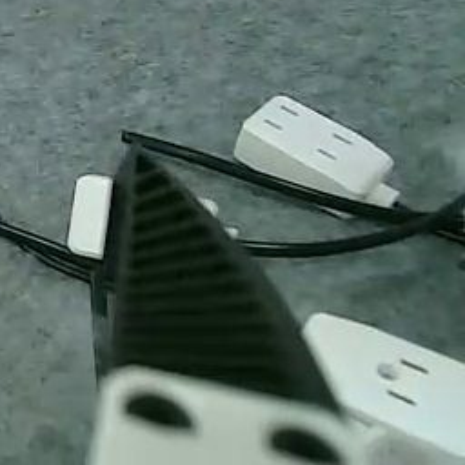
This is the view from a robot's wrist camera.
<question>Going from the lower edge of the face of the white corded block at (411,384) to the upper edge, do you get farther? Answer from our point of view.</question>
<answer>Yep</answer>
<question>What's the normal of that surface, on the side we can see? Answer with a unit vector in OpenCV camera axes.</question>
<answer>[0.00, -0.70, -0.71]</answer>
